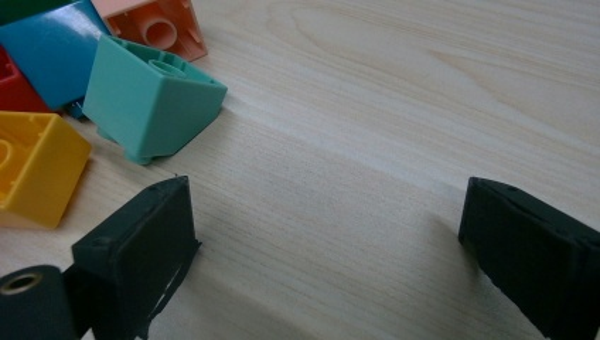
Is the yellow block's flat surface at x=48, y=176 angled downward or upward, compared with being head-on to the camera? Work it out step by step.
Normal (right, down, forward): x=0.99, y=0.10, z=-0.03
Result: Downward.

